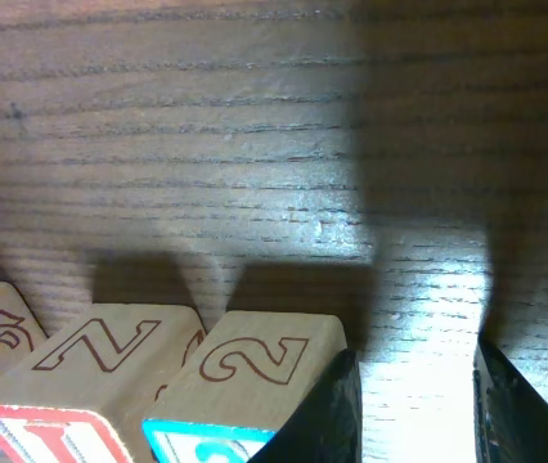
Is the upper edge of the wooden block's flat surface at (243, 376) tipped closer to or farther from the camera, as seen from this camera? farther
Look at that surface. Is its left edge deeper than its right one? yes
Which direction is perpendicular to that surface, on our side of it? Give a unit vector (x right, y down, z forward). [-0.22, -0.83, -0.52]
